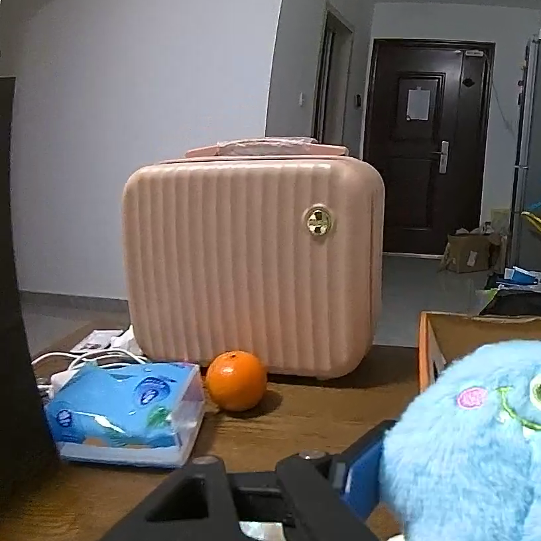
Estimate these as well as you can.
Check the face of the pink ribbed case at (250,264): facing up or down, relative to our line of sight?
Down.

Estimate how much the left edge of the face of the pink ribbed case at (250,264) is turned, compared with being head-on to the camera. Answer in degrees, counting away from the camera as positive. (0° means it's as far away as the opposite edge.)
24

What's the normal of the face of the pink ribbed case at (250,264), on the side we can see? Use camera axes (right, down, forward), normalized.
[-0.35, 0.22, -0.91]

